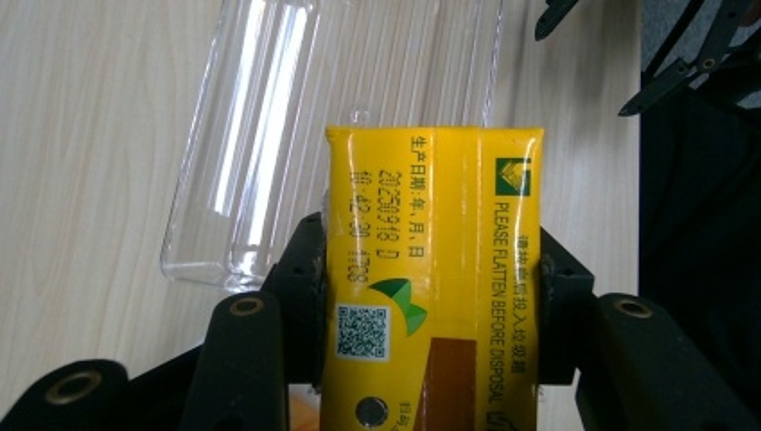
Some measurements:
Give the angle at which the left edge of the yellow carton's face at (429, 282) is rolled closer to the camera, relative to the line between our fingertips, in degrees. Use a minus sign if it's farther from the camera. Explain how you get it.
Normal (right, down, forward): (0.01, -0.04, -1.00)
Line between the fingertips: (1.00, 0.00, 0.00)
Result: 0
